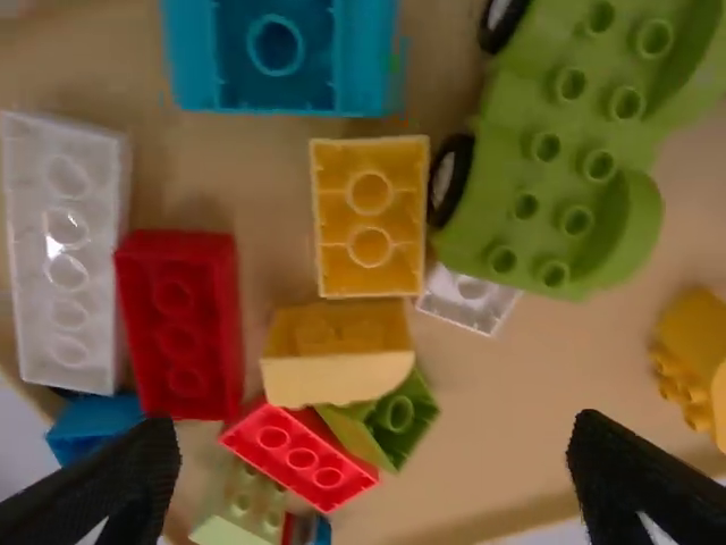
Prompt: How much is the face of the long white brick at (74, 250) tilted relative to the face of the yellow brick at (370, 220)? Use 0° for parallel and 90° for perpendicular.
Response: 3 degrees

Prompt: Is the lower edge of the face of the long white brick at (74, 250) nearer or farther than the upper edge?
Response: farther

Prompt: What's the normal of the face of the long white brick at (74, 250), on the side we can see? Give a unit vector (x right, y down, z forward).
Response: x=0.02, y=0.43, z=-0.90

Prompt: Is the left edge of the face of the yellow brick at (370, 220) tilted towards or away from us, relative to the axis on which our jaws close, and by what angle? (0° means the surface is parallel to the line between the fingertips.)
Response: 4 degrees towards

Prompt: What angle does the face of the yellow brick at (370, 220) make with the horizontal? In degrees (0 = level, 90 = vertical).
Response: 3 degrees

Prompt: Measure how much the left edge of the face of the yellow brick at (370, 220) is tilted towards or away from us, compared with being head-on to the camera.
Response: 4 degrees towards

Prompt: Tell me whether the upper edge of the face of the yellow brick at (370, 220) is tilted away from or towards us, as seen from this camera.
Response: towards

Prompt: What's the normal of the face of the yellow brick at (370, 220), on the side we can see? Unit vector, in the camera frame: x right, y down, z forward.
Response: x=0.04, y=0.39, z=-0.92

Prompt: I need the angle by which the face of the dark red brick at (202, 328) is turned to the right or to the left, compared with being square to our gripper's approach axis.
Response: 4 degrees right

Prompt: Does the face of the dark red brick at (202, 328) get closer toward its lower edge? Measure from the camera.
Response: no

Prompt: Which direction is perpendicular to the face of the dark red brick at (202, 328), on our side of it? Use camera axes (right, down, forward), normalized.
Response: x=0.06, y=0.37, z=-0.93

